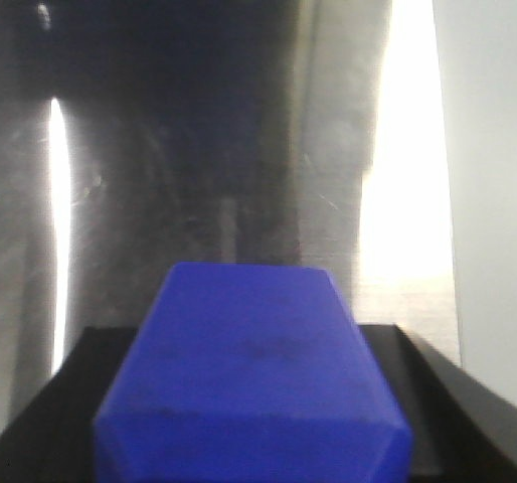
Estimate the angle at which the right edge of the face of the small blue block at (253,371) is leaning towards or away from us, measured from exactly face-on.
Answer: 1° away from us
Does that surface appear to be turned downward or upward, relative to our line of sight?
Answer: upward
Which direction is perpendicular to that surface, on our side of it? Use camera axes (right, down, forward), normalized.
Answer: x=0.01, y=-0.94, z=-0.33
